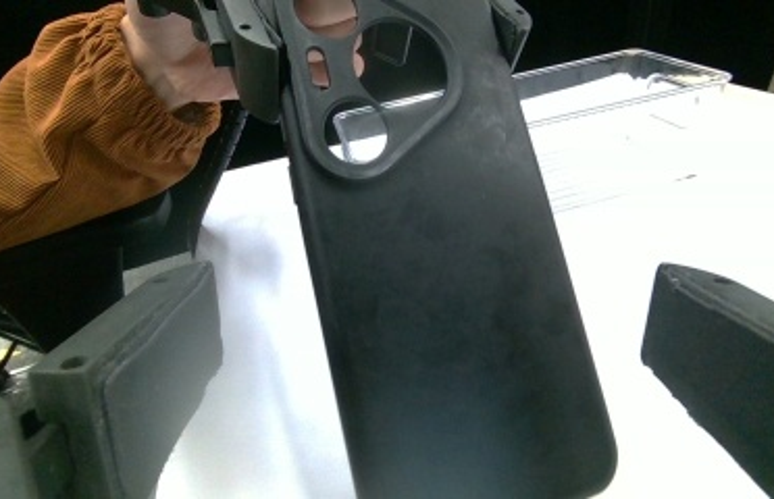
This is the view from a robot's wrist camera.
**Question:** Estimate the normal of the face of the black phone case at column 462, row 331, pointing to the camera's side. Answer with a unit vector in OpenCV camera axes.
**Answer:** (0.21, -0.12, -0.97)

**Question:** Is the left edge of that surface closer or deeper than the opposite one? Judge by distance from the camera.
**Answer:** Closer.

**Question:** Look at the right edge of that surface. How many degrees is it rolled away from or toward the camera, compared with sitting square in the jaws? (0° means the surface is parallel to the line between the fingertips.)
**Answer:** Away from the camera by 12 deg.

